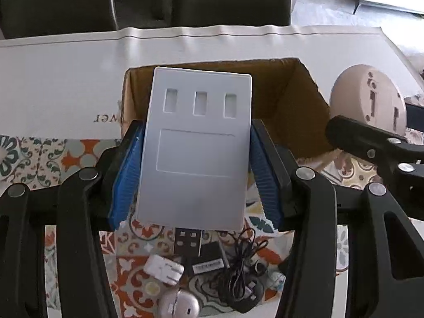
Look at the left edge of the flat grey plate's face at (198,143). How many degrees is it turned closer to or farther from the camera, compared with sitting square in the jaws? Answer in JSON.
{"direction": "closer", "degrees": 2}

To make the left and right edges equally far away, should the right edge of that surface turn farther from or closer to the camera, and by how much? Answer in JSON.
{"turn": "closer", "degrees": 3}

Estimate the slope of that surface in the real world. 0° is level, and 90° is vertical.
22°

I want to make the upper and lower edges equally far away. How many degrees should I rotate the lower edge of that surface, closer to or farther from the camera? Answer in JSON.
{"turn": "farther", "degrees": 5}

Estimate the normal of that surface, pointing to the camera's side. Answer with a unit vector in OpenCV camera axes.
x=0.11, y=-0.03, z=-0.99

